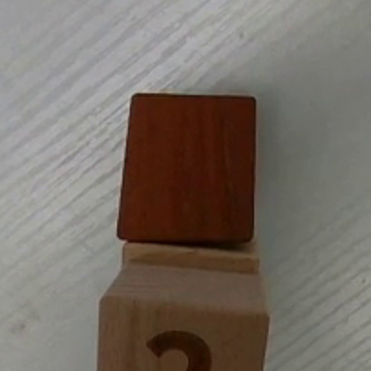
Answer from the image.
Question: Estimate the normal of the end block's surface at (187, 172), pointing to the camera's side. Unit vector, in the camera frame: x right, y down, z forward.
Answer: (-0.02, -0.64, -0.77)

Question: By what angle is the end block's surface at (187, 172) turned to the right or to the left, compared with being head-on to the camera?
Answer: to the left by 1 degree

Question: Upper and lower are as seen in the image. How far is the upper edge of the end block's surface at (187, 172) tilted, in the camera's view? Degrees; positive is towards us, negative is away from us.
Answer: -41

